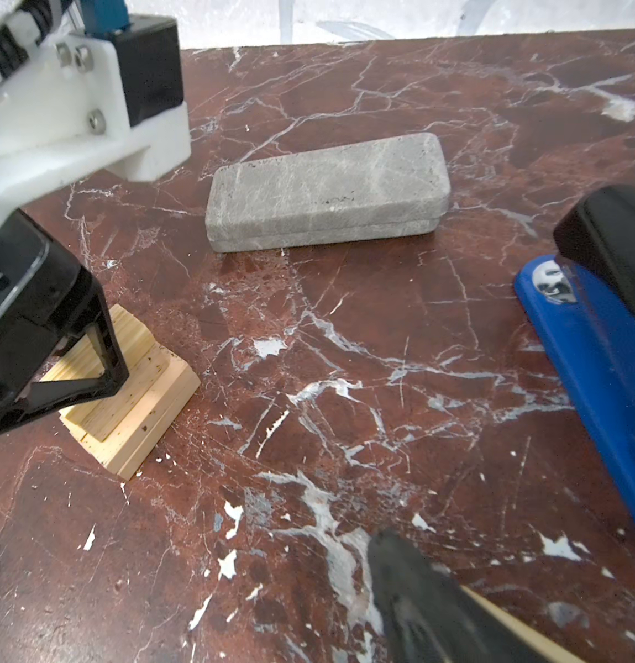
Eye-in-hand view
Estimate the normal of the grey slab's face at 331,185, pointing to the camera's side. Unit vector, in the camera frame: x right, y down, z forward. (-0.03, -0.54, -0.84)
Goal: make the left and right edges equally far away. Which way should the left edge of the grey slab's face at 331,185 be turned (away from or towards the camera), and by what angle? turn it towards the camera by 5°
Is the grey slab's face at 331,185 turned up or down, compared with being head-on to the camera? up
